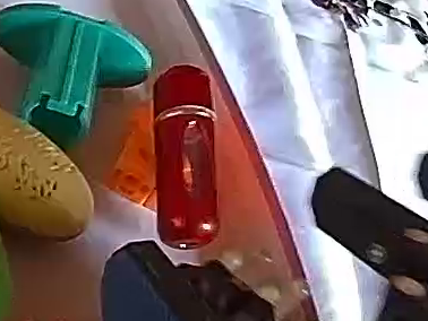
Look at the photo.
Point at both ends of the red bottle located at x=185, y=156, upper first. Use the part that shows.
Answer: x=180, y=64 and x=186, y=248
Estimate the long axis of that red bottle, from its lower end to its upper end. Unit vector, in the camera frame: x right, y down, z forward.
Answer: (-0.06, -0.94, 0.33)
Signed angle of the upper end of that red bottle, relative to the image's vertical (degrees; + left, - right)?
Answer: 2
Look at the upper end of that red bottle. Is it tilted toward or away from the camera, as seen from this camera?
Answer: away from the camera
